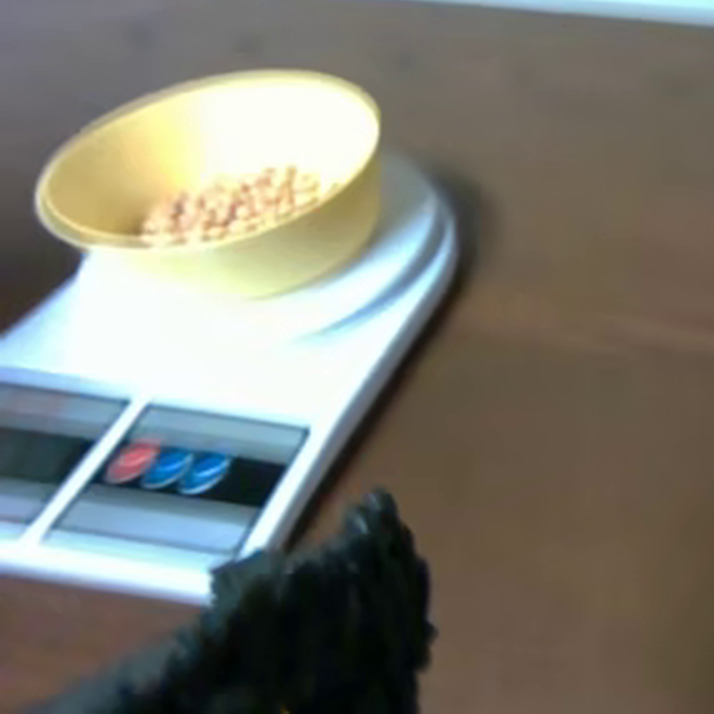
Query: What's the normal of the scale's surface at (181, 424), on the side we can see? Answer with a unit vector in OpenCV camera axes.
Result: [-0.33, -0.59, -0.73]
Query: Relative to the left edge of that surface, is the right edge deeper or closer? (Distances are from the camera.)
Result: closer
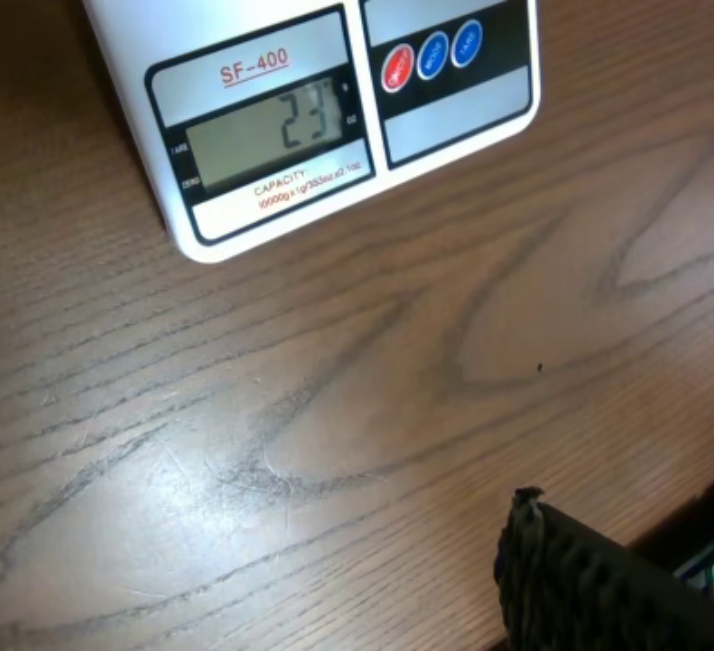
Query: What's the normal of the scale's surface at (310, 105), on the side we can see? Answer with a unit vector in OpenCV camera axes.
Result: [0.55, 0.31, -0.78]
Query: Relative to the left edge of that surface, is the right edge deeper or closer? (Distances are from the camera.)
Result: deeper
